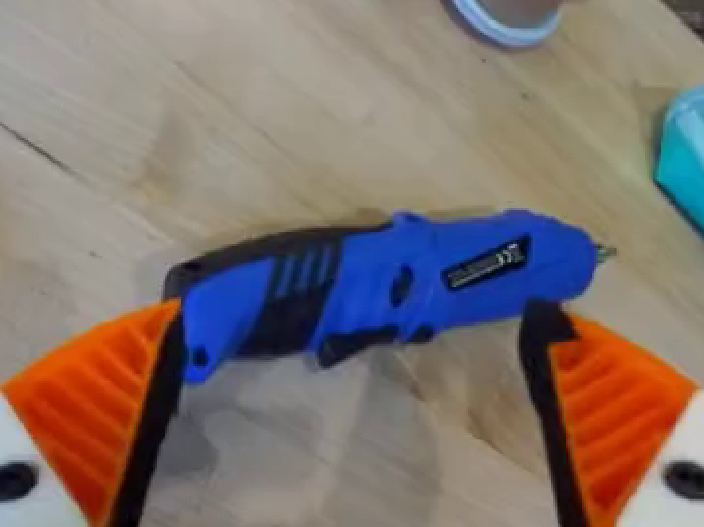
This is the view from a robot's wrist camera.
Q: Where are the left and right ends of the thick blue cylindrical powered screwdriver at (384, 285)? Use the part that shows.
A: (170, 320) and (606, 248)
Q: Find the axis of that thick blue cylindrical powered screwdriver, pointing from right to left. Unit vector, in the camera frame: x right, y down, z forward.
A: x=-0.89, y=0.13, z=-0.45
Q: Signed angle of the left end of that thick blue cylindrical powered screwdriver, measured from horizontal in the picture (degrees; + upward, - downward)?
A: -9
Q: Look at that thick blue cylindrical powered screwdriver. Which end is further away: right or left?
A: The right end.
